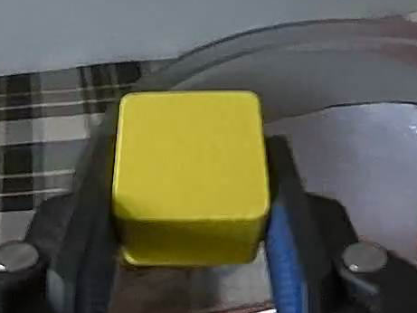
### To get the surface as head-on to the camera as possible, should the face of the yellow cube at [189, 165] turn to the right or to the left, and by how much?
turn it 1 degree right

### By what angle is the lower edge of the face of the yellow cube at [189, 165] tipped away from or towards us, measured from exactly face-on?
29 degrees towards

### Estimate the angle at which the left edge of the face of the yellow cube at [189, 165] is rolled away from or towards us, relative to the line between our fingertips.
2 degrees away

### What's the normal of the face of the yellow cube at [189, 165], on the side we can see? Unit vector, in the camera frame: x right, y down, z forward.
(0.01, -0.50, -0.87)

